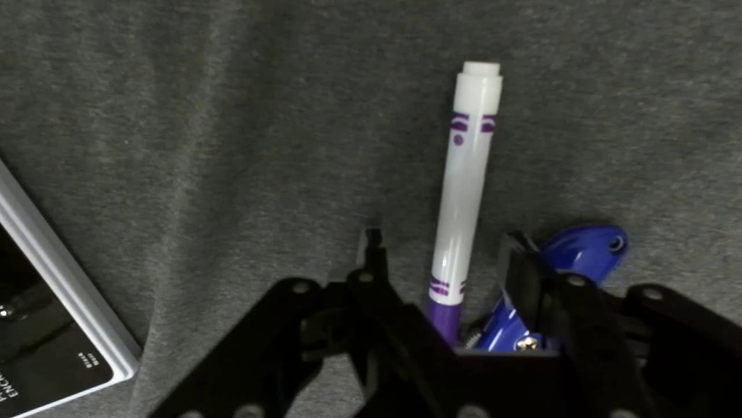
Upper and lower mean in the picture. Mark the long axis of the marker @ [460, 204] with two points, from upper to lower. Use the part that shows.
[482, 62] and [438, 341]
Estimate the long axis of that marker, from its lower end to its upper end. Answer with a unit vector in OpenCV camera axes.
x=0.08, y=-0.94, z=-0.33
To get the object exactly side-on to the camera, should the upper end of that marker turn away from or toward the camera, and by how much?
turn it away from the camera by 19 degrees
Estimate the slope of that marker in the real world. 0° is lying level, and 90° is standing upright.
0 degrees
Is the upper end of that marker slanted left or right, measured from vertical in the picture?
right
